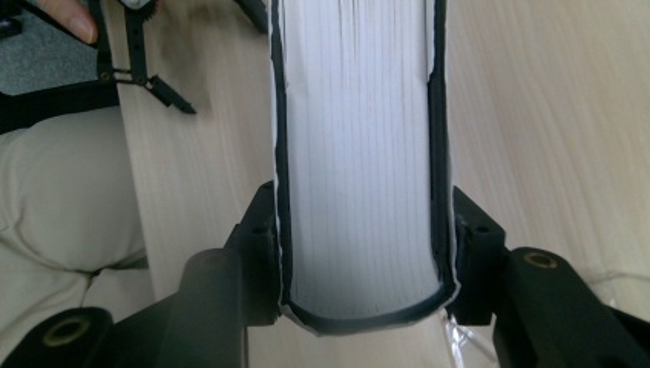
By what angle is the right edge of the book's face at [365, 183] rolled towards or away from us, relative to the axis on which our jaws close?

3 deg towards

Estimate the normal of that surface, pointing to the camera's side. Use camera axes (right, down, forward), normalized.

x=-0.05, y=0.04, z=-1.00

